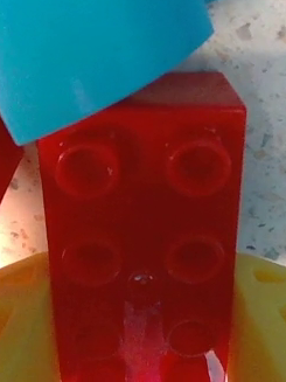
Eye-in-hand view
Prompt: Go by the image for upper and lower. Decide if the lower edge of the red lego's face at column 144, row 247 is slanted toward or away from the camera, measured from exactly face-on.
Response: Away.

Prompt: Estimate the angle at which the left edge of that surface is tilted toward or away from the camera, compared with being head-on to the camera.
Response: Toward by 2 deg.

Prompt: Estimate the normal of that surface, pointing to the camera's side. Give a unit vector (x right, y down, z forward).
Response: (0.02, 0.45, -0.89)

